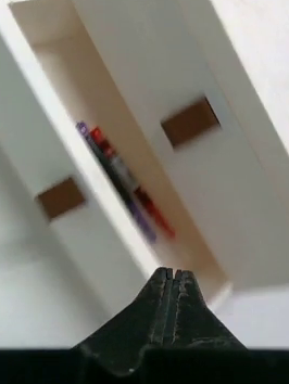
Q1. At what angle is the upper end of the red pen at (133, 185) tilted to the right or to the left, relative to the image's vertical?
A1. To the left by 37 degrees.

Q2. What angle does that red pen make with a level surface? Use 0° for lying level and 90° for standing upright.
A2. 3 degrees.

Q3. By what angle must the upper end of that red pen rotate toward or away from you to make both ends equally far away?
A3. Turn it away from me by 3 degrees.

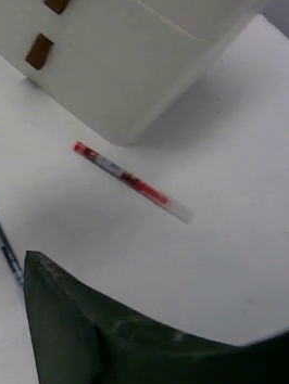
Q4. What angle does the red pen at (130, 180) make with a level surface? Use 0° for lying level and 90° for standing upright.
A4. 2 degrees.

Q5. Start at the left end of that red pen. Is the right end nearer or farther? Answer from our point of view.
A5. Farther.

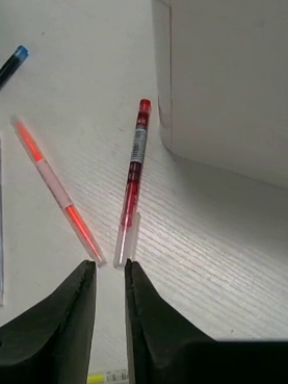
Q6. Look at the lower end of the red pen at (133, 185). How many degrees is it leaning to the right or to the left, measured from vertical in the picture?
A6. To the left by 7 degrees.

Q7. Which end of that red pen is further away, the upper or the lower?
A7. The upper end.

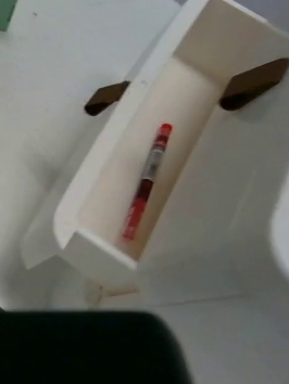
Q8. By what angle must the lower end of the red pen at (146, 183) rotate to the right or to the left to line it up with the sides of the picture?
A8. Turn it to the right by 19 degrees.

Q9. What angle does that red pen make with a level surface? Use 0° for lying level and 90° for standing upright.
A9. 1 degree.

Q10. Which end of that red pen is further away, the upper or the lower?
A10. The upper end.

